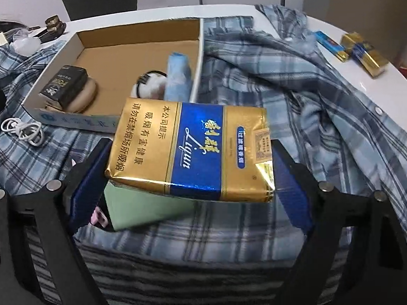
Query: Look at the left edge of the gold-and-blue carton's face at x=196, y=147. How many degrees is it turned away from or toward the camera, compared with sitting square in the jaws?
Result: 1 degree away
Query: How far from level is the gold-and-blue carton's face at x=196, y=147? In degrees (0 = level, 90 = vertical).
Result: 8 degrees
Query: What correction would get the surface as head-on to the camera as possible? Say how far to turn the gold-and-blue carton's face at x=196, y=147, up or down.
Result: turn it 28 degrees down
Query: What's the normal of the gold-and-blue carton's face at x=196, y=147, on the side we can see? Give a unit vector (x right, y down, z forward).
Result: (0.05, -0.45, -0.89)
